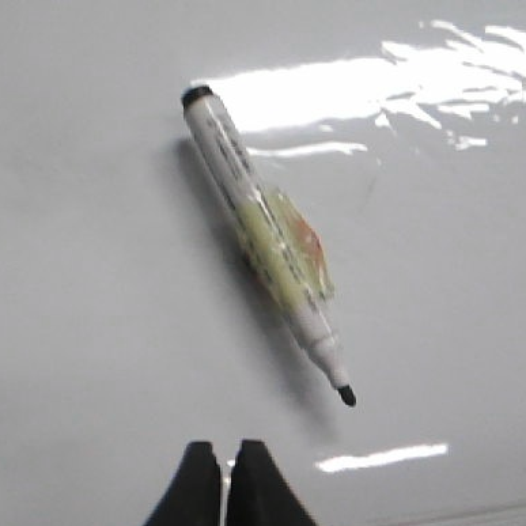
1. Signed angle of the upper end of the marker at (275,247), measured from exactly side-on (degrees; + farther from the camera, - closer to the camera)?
9
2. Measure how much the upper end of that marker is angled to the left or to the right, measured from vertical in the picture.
27 degrees to the left.
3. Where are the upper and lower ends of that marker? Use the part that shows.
(194,86) and (355,404)
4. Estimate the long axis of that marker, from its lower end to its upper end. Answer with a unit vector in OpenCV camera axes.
[-0.45, -0.88, 0.14]
